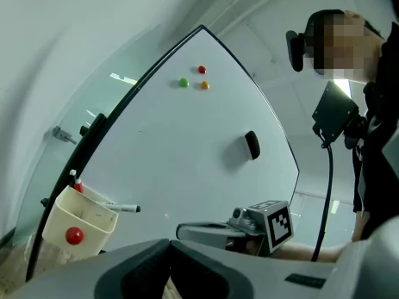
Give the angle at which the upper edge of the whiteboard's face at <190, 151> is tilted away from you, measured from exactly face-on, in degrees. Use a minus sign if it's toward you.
4
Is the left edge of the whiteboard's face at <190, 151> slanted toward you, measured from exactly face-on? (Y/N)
Y
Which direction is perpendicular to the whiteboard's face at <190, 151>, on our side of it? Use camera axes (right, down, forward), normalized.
x=0.57, y=-0.07, z=-0.82
